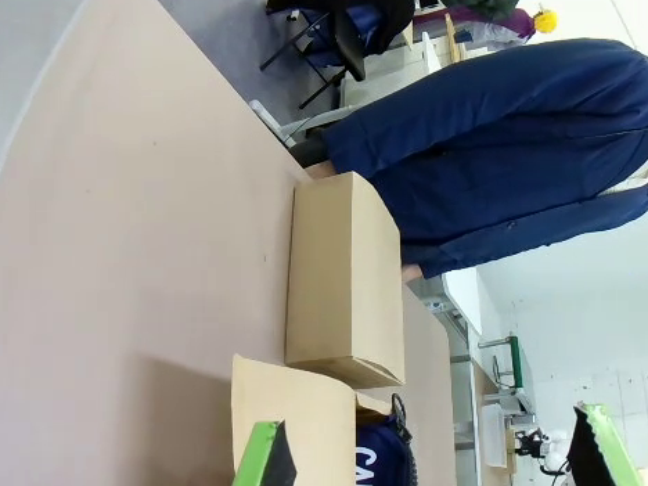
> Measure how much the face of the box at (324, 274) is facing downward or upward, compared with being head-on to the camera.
Up by 23 degrees.
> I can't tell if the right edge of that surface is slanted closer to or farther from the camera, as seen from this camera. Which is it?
Closer.
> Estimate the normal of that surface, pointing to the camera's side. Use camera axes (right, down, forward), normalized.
[-0.47, -0.40, -0.79]
